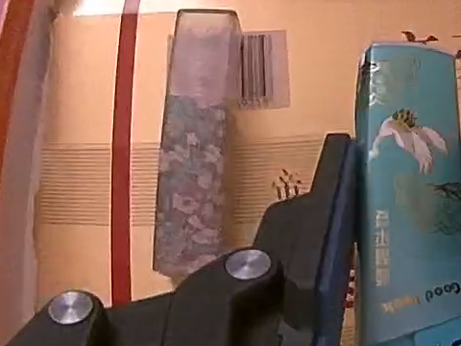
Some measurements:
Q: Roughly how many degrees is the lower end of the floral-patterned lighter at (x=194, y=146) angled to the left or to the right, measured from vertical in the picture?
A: left by 5 degrees
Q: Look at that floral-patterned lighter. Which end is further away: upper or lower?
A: upper
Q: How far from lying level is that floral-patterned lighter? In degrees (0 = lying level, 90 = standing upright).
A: 6 degrees
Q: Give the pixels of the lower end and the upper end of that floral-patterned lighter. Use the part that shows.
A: (x=185, y=284) and (x=211, y=7)
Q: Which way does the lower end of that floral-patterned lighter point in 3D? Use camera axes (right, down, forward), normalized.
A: [-0.08, 0.96, -0.27]
